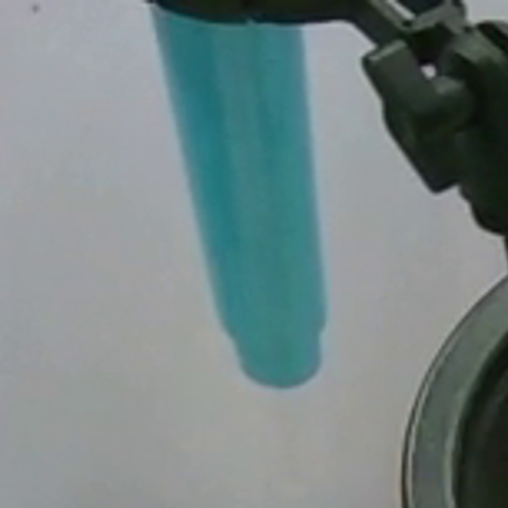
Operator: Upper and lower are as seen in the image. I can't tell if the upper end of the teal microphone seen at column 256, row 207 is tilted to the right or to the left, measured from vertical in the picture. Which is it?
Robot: left
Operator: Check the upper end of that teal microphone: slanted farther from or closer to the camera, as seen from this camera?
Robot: closer
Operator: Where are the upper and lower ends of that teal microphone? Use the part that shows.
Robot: column 228, row 12 and column 282, row 387
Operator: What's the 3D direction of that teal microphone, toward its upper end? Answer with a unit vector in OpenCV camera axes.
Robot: x=-0.06, y=-0.71, z=-0.71
